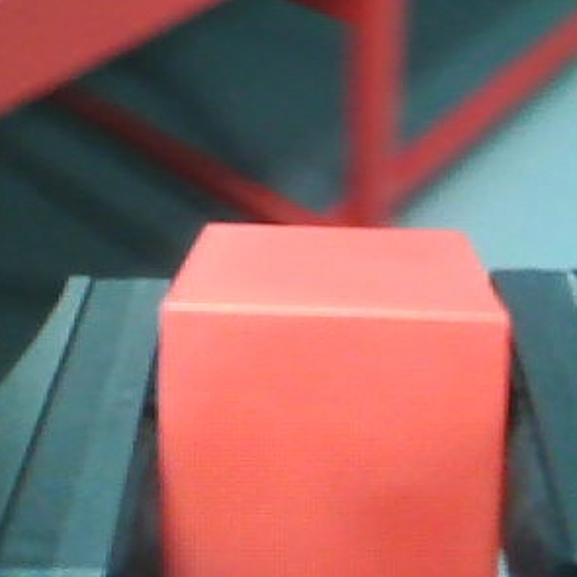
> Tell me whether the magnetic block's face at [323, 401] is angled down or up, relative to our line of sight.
down
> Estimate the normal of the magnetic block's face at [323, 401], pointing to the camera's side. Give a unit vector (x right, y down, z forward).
[-0.03, 0.41, -0.91]
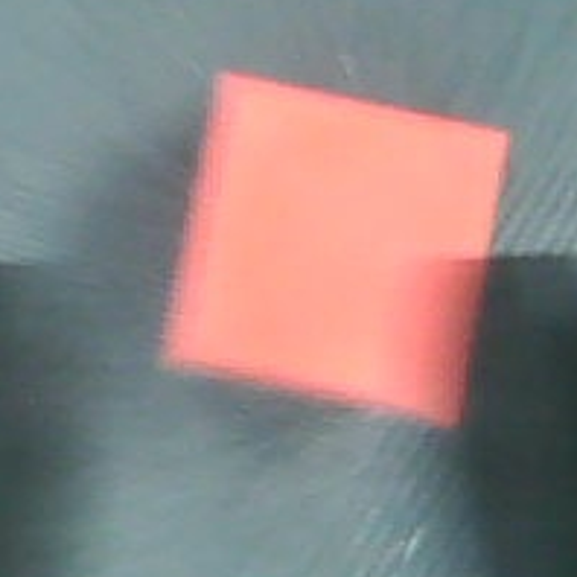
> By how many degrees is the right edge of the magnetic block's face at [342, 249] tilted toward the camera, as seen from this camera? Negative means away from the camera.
-10
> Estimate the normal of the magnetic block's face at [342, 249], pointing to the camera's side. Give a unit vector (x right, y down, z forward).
[0.13, 0.19, -0.97]
